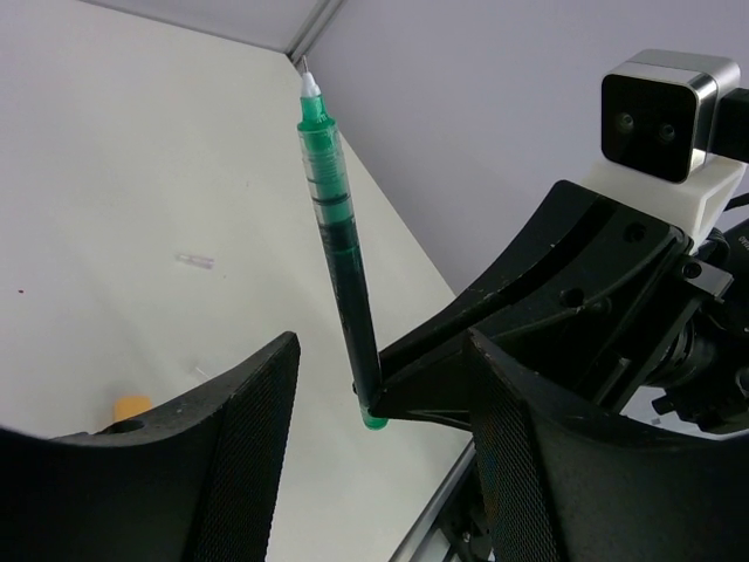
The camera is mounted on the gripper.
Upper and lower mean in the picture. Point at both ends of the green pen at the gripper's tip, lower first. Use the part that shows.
(378,428) and (303,59)

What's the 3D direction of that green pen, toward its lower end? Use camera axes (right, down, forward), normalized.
[0.13, 0.81, 0.57]

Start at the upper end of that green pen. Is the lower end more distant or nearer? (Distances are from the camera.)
more distant

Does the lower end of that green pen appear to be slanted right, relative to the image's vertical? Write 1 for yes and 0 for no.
1

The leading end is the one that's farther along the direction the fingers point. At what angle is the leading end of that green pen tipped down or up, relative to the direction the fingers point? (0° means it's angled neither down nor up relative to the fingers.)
75 deg up

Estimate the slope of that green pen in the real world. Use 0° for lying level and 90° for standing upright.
42 deg

